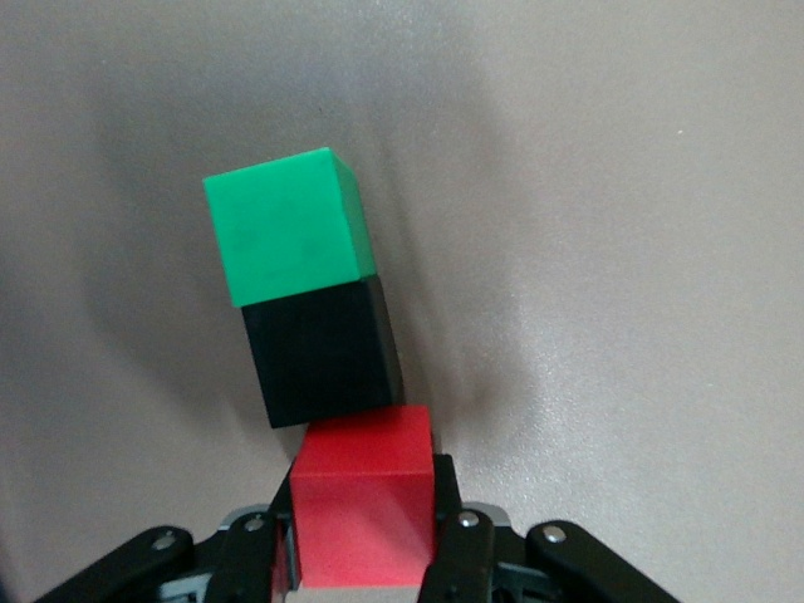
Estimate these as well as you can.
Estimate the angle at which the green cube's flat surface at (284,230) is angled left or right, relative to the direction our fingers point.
4 degrees left
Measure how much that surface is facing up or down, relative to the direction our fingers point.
0 degrees
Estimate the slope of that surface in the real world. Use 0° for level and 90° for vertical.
2 degrees
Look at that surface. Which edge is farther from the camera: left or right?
The left edge
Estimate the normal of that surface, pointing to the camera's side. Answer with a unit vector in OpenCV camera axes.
x=-0.07, y=0.11, z=-0.99
